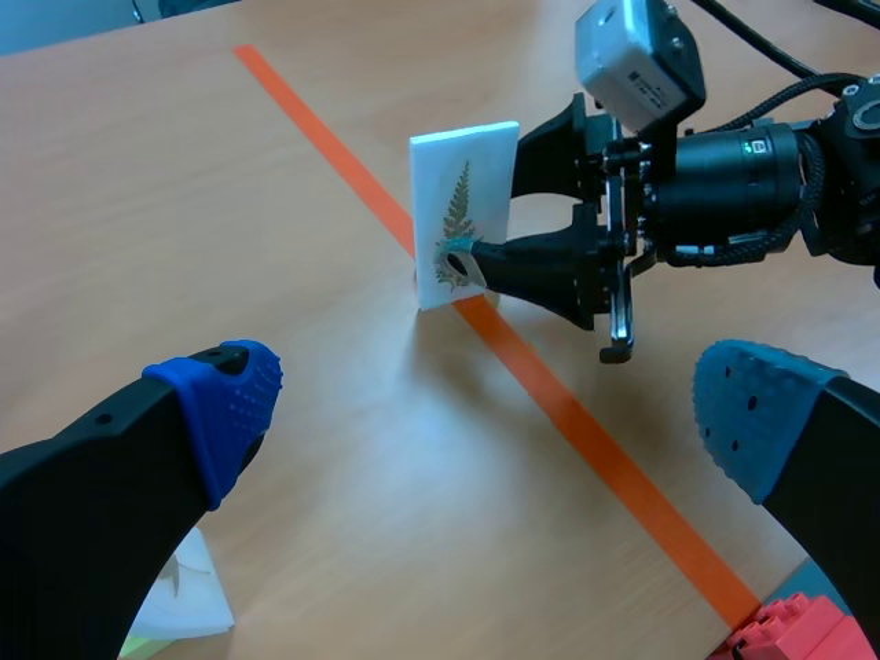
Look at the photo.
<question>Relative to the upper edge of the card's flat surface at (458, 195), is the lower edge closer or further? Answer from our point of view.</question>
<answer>Further</answer>
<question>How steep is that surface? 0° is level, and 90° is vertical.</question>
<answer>83 deg</answer>
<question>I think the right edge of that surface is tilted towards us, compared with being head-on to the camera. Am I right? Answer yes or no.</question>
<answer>No</answer>
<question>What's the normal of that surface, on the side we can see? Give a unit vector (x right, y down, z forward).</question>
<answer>(0.32, 0.71, -0.63)</answer>
